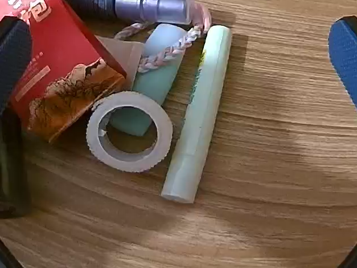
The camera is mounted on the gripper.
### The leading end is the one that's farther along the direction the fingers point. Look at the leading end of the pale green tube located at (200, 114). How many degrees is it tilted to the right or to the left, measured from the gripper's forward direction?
15 degrees to the right

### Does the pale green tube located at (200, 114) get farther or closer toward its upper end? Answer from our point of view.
Farther

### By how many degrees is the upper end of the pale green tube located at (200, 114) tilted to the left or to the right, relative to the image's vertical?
15 degrees to the right

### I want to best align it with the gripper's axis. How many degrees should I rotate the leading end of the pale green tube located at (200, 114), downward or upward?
Turn it 20 degrees downward

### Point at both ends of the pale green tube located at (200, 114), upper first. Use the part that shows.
(222, 26) and (176, 201)

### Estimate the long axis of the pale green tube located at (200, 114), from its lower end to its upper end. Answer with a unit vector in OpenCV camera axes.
(0.25, -0.90, 0.34)

